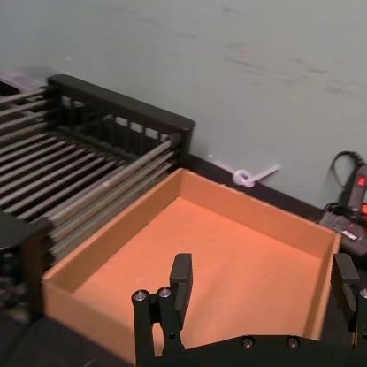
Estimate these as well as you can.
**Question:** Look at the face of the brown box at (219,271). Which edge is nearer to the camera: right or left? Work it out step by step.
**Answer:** Normal (right, down, forward): (0.12, -0.82, -0.55)
Result: left

